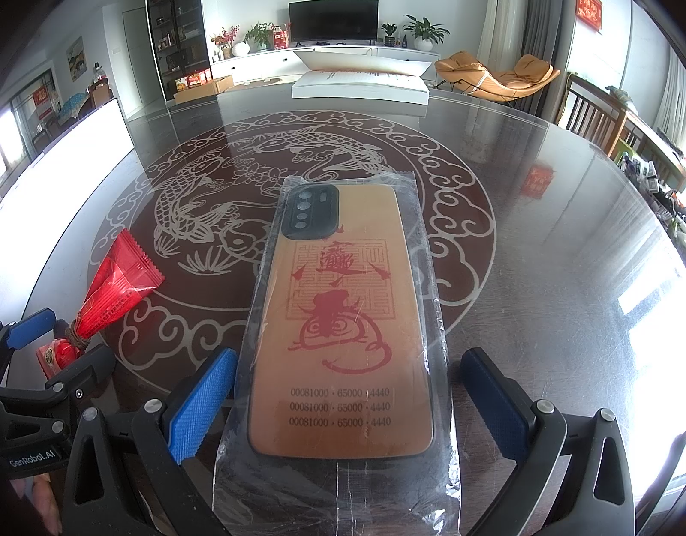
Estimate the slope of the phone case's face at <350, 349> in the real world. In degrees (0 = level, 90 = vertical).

1 deg

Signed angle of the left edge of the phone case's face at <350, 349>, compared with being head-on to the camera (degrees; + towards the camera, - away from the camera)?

0

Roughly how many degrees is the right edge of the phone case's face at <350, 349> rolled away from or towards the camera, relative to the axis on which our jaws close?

1 deg towards

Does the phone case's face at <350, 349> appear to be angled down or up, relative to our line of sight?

Up

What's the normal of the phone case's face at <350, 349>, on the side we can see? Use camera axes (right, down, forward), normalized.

x=-0.02, y=-0.59, z=-0.81

